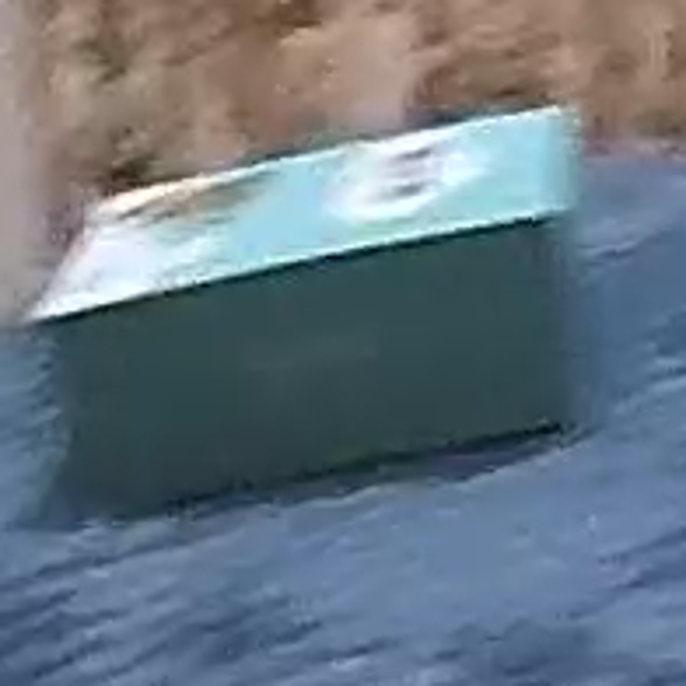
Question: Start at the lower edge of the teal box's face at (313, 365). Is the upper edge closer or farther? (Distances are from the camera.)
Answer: closer

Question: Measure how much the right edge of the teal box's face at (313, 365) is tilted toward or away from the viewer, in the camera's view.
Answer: 8° toward the viewer

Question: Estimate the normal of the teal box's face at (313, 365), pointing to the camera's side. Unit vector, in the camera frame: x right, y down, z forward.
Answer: (-0.13, 0.32, -0.94)

